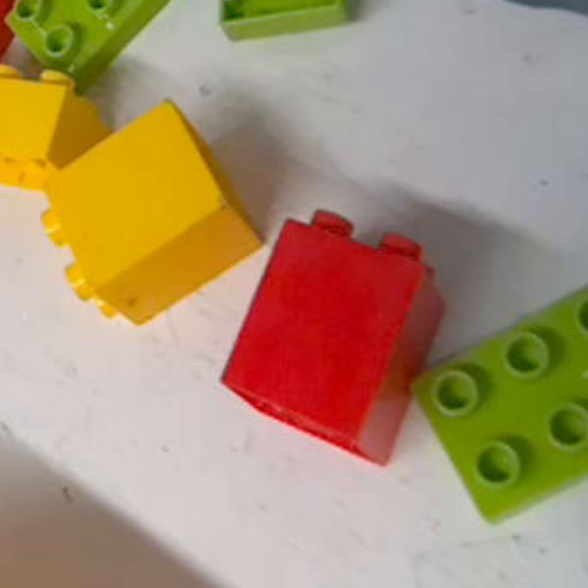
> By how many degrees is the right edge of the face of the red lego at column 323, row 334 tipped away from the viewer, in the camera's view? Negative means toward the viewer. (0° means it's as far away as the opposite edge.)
-12
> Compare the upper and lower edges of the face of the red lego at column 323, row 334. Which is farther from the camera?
the upper edge
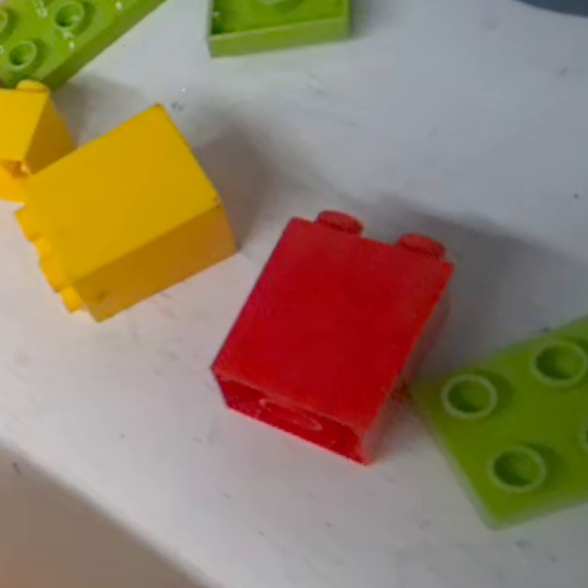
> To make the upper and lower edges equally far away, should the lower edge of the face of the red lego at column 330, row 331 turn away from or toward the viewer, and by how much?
turn it away from the viewer by 18°
